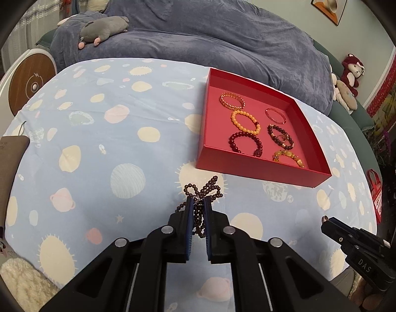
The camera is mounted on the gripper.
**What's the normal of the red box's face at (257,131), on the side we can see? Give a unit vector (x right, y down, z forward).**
(0.20, -0.57, -0.80)

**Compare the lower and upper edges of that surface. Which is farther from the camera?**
Upper.

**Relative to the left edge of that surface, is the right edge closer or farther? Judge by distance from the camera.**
Farther.

